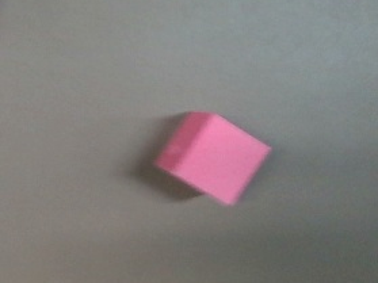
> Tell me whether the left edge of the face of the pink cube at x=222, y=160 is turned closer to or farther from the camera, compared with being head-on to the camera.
closer to the camera
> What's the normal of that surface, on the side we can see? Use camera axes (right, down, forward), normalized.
(0.29, 0.08, -0.95)
